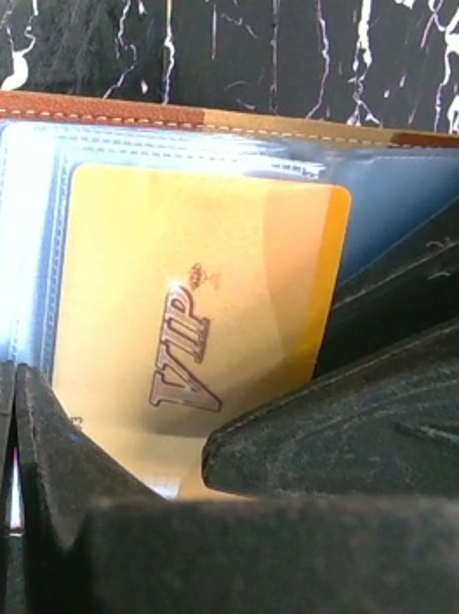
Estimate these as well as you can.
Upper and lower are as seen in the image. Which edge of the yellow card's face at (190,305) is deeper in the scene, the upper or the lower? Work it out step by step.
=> Normal (right, down, forward): (0.19, 0.35, -0.92)
Result: Lower.
